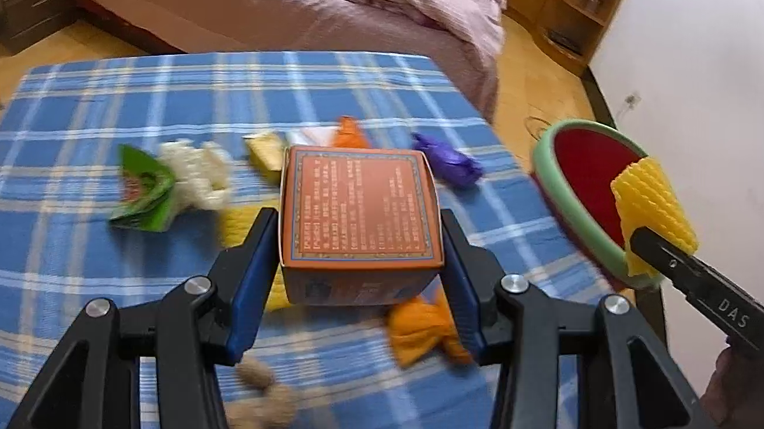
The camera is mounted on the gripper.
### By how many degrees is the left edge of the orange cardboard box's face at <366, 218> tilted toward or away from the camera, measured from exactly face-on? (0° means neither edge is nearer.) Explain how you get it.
Normal (right, down, forward): [0.23, -0.46, -0.86]
Result: Toward the camera by 13 degrees.

